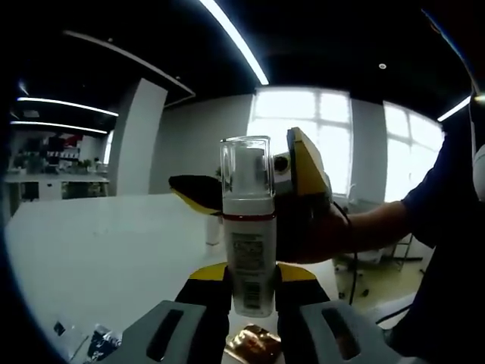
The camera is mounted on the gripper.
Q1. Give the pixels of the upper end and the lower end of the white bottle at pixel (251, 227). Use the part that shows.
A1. (247, 136) and (255, 317)

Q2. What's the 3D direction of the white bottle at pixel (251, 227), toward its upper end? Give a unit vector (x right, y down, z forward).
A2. [-0.04, -1.00, -0.04]

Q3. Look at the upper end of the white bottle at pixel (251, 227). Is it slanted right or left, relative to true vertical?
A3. left

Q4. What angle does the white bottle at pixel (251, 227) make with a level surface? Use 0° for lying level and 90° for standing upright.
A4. 80°

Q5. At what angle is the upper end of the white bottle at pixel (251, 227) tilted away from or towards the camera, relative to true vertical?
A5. 2° towards the camera

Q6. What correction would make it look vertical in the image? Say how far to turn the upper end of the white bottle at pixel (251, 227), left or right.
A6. turn it 2° right

